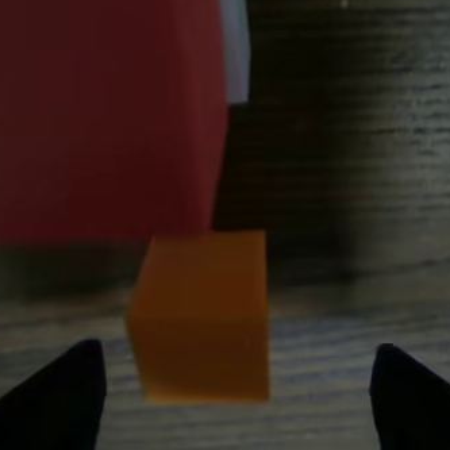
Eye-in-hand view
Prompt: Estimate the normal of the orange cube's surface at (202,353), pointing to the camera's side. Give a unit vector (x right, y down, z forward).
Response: (-0.07, 0.47, -0.88)

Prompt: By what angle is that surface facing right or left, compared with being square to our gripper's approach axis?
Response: 1 degree right.

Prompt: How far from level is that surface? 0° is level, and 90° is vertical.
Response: 5 degrees.

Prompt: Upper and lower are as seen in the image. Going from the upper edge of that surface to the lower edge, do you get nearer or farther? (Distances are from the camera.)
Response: Farther.

